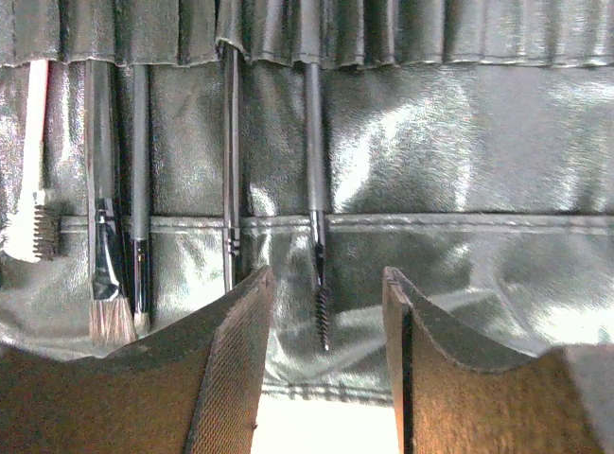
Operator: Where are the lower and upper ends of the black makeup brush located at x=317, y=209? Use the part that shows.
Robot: x=324, y=350 and x=311, y=63
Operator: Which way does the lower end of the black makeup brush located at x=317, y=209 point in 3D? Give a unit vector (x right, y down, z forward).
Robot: x=0.05, y=0.99, z=0.10
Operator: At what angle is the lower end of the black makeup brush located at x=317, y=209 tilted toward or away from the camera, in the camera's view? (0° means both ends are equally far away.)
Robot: Away from the camera by 4 degrees
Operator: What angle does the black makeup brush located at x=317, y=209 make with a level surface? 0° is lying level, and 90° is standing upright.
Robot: 1 degree
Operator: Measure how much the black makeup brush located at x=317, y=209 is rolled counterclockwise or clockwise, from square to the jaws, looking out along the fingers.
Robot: Counterclockwise by 3 degrees
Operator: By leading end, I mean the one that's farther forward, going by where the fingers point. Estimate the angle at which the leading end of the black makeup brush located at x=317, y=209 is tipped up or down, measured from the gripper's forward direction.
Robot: Up by 46 degrees
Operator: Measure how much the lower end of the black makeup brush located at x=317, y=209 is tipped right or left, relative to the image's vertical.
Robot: Right by 2 degrees
